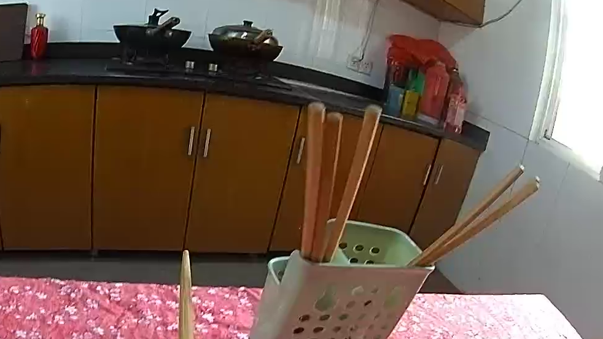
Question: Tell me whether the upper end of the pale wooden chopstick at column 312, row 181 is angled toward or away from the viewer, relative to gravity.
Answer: Toward

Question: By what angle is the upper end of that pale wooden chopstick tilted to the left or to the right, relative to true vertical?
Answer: Left by 9 deg

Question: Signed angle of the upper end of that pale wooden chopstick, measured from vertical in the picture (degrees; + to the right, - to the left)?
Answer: 4

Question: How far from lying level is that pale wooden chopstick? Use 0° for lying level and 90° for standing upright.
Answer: 61 deg

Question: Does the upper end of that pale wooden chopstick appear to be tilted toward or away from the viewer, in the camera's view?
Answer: Toward

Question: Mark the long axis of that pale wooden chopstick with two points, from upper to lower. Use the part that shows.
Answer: column 316, row 102 and column 304, row 260

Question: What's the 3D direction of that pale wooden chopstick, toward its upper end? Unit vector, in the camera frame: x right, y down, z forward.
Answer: (0.04, -0.73, -0.68)

